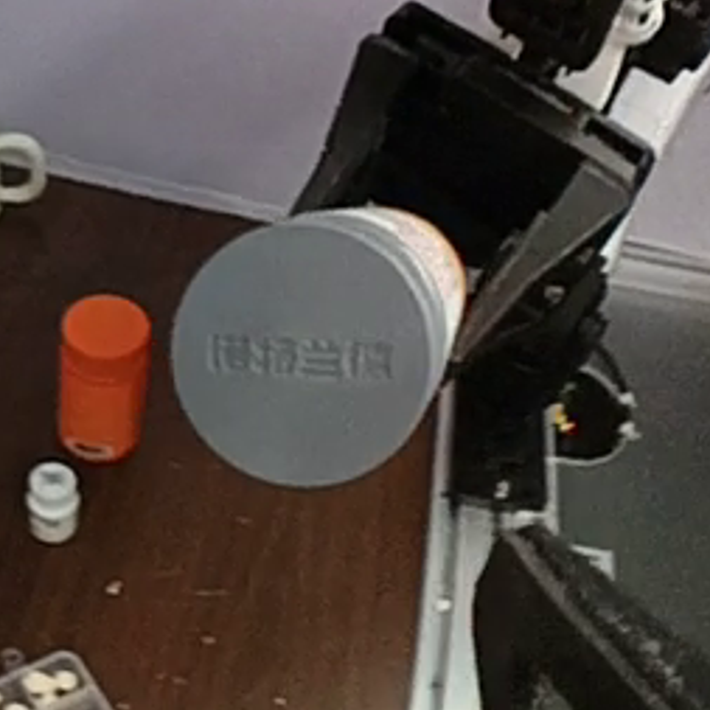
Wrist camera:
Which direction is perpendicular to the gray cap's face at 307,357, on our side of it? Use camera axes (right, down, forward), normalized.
[-0.20, 0.22, -0.96]
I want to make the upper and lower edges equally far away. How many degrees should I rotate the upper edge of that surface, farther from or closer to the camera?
Turn it 13° farther from the camera.
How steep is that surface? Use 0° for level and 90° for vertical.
60°.
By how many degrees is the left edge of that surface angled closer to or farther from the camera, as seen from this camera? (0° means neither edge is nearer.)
15° farther.
